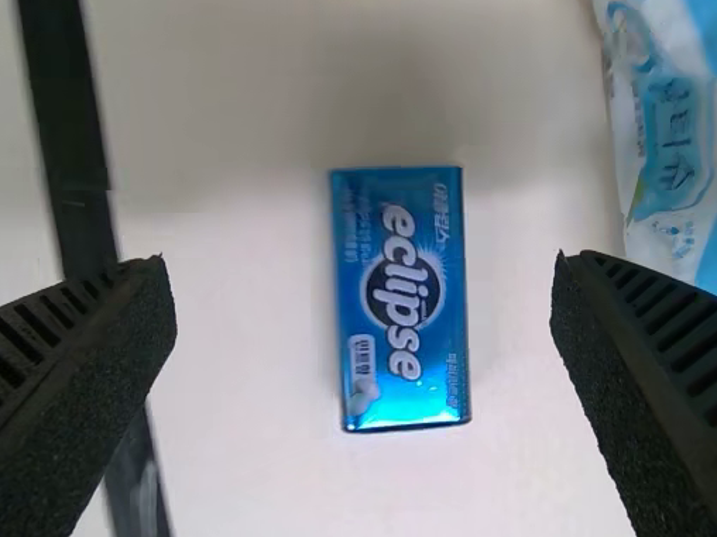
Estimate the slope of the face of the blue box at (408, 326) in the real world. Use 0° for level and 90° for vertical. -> 2 degrees
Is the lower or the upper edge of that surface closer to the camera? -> The upper edge
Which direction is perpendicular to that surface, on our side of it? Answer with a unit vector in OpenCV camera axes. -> (-0.01, 0.11, -0.99)
